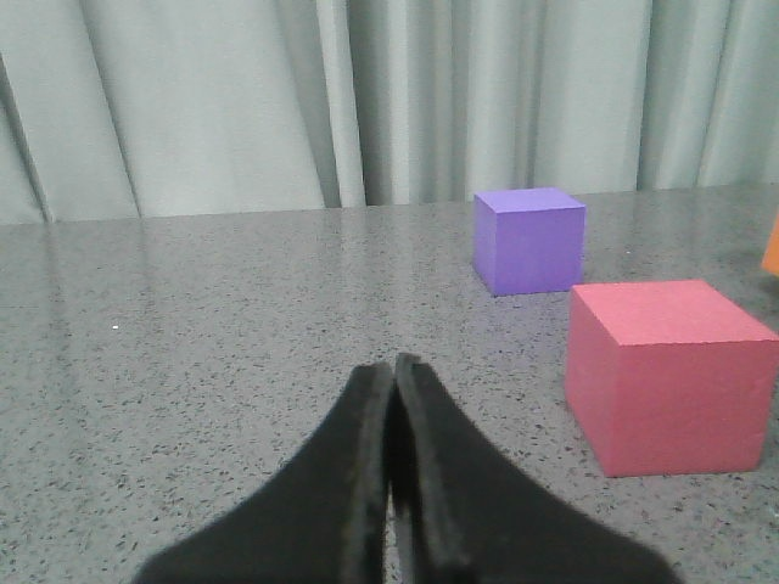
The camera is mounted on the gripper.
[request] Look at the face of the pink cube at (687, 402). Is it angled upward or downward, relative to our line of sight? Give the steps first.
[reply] Normal (right, down, forward): [-0.01, 0.39, -0.92]
Result: Downward
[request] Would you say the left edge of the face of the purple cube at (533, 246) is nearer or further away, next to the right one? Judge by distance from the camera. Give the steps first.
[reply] Normal (right, down, forward): [0.10, 0.39, -0.91]
Result: Nearer
